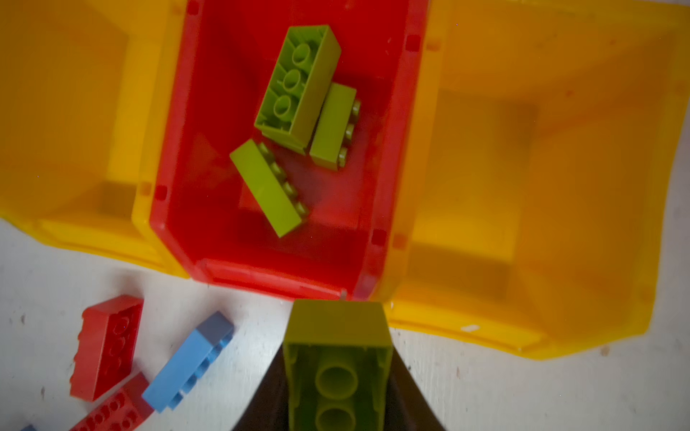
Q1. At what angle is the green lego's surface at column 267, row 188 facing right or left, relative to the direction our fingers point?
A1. Left by 5 deg

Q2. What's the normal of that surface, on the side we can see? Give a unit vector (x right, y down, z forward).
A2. [-0.01, 0.01, -1.00]

